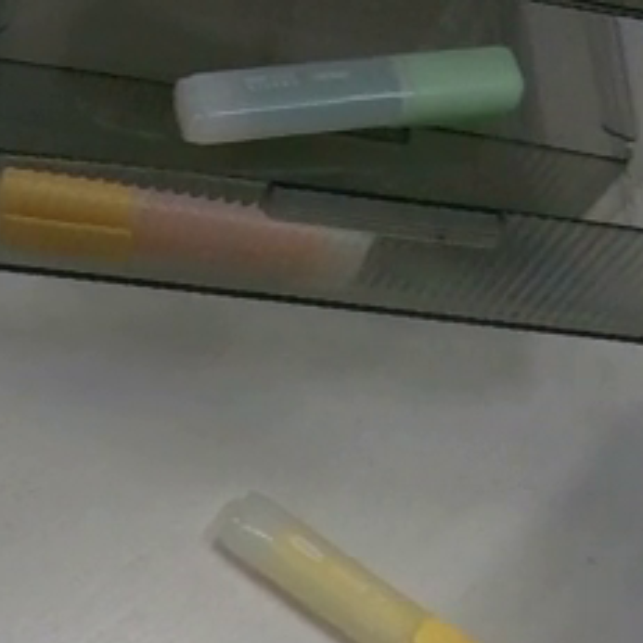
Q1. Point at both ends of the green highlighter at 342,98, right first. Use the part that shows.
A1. 524,83 and 174,111

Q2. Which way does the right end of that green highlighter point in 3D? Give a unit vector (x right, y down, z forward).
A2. (0.92, -0.06, 0.38)

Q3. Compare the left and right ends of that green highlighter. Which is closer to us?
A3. The left end

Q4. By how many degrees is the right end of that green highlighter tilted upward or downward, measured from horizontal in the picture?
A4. 5 degrees upward

